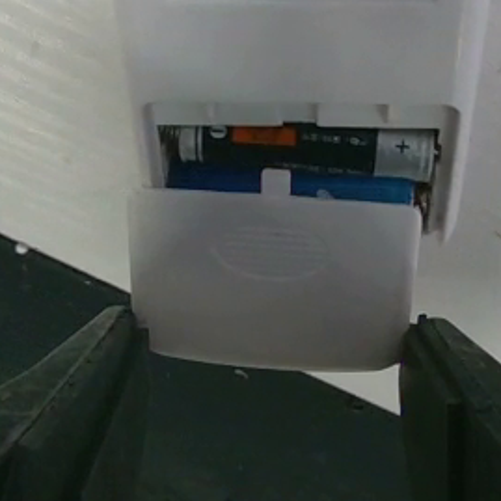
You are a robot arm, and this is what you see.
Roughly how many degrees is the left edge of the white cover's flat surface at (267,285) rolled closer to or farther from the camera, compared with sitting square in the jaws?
3 deg farther
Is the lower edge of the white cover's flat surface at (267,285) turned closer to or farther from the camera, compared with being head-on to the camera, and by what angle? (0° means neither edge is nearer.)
31 deg farther
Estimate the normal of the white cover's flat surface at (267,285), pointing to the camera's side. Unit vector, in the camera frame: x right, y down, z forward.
[-0.09, 0.48, -0.87]
